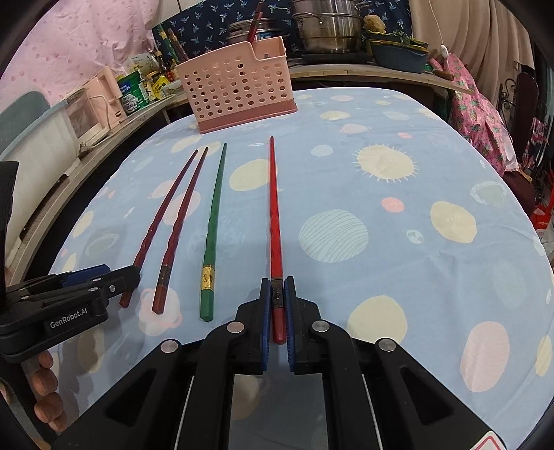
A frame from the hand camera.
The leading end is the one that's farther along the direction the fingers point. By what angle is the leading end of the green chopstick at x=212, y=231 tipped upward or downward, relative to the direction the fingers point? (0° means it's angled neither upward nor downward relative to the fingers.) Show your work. Ends: upper x=225, y=143; lower x=206, y=321
Axis, lower to upper (right, down, forward): x=-0.13, y=-0.71, z=0.70
Fingers: x=0.00, y=-0.22, z=0.97
Result: 33 degrees upward
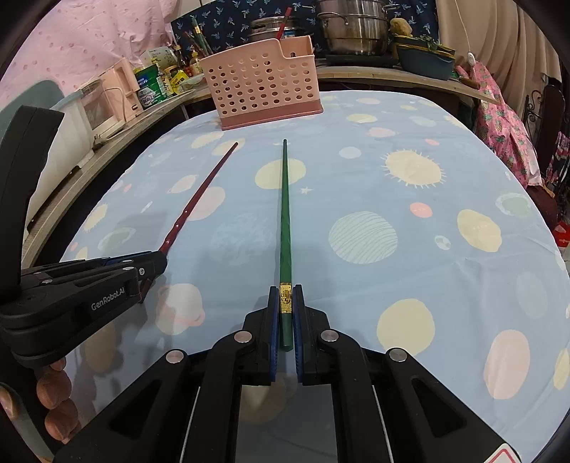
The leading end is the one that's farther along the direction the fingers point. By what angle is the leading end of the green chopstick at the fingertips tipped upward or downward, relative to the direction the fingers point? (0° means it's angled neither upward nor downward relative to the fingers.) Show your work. Ends: upper x=284, y=139; lower x=286, y=351
Axis, lower to upper (right, down, forward): x=0.00, y=-0.73, z=0.69
Fingers: x=0.00, y=-0.22, z=0.97
Result: 34 degrees upward
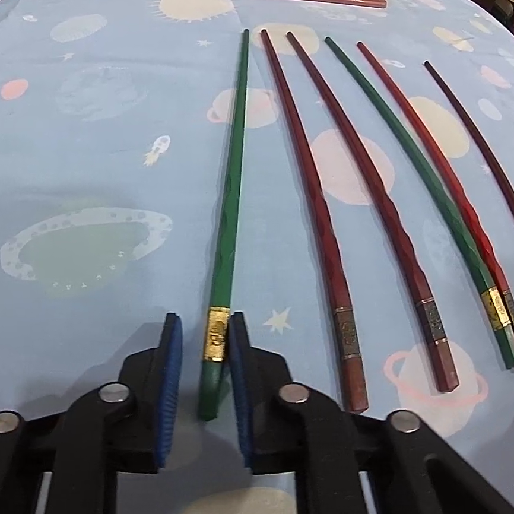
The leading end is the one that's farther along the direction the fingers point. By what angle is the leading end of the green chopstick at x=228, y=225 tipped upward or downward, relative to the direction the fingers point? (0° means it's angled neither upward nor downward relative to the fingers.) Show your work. Ends: upper x=245, y=29; lower x=206, y=420
Axis, lower to upper (right, down, forward): x=0.05, y=-0.89, z=0.46
Fingers: x=-0.15, y=-0.34, z=0.93
Result: 44 degrees upward
